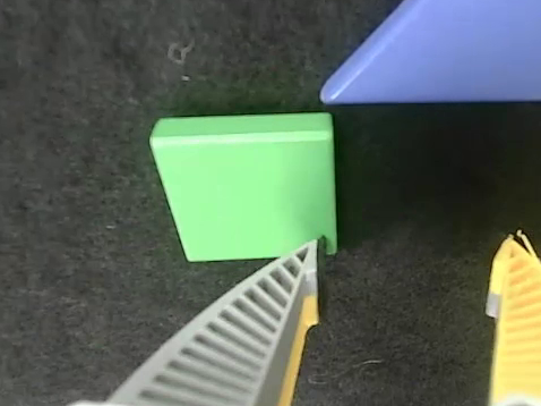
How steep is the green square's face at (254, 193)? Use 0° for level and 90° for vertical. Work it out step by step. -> Normal (right, down, forward): (-0.12, 0.64, -0.76)
Up: (-0.14, 0.61, -0.78)
Result: 3 degrees
